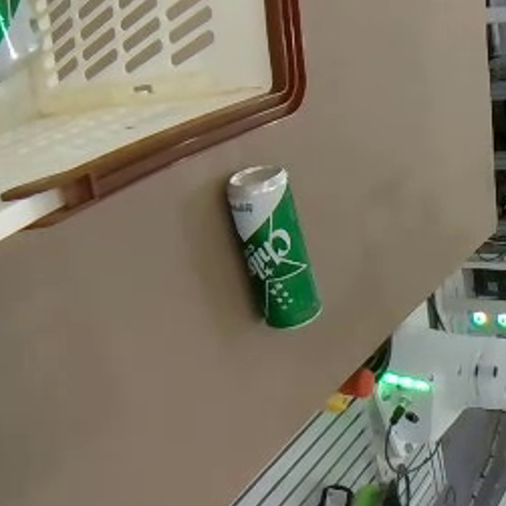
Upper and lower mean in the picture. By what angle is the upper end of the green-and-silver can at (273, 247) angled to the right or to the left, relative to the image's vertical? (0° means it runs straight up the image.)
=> 15 deg left
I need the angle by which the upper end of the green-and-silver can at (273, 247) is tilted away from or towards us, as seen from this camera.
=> 23 deg towards
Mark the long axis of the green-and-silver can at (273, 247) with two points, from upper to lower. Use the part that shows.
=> (252, 167) and (296, 327)
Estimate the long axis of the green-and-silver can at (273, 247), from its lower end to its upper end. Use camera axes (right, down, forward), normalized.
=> (-0.27, -0.88, -0.39)
